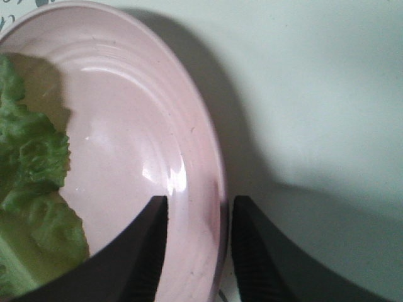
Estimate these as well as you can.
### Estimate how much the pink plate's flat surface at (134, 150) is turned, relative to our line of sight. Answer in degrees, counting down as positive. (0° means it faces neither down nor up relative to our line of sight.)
1

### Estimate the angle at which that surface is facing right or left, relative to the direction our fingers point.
29 degrees left.

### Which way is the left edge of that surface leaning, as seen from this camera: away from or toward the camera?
Away from the camera.

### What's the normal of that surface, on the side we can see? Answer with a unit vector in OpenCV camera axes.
[-0.43, 0.01, -0.90]

